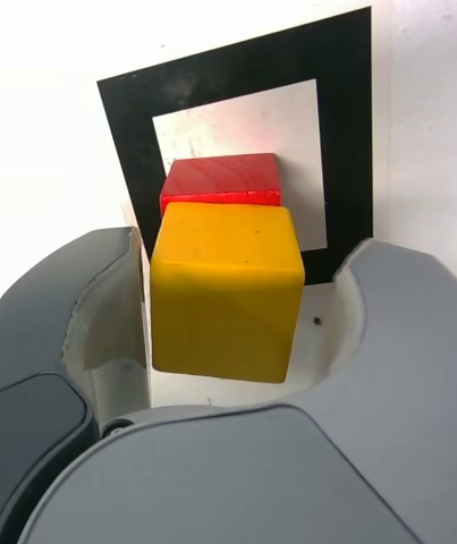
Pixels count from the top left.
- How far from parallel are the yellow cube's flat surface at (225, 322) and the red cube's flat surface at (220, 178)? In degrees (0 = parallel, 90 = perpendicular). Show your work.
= Normal (right, down, forward): [-0.01, 0.43, -0.90]
Other normal: [-0.02, -0.84, -0.55]
Result: 82 deg.
